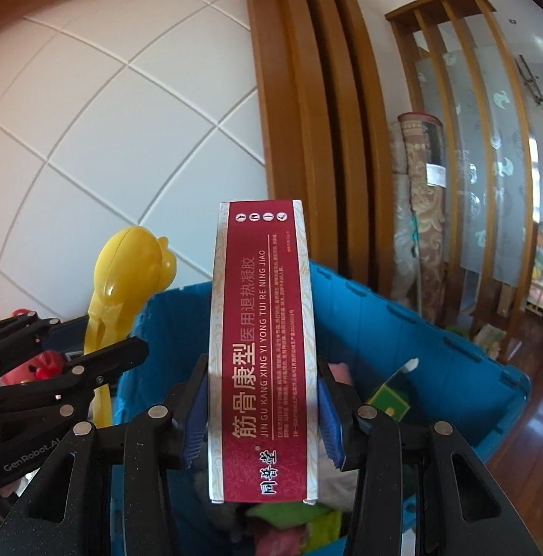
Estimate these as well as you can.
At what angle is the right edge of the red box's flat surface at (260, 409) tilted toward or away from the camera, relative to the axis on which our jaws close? Toward by 1 degree
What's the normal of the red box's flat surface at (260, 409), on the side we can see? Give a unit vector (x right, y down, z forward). [0.01, -0.48, -0.88]
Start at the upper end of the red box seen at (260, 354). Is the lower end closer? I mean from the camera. Yes
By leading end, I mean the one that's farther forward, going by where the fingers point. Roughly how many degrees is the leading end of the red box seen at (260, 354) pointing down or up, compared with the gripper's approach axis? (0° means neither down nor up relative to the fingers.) Up by 51 degrees
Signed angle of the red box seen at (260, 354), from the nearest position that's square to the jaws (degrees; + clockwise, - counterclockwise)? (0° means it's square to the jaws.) -1
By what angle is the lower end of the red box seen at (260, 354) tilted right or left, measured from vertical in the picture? Right by 1 degree
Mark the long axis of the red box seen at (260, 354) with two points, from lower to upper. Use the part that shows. (263, 505) and (258, 200)
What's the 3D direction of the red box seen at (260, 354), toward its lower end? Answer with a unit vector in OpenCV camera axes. [0.03, 0.89, -0.46]
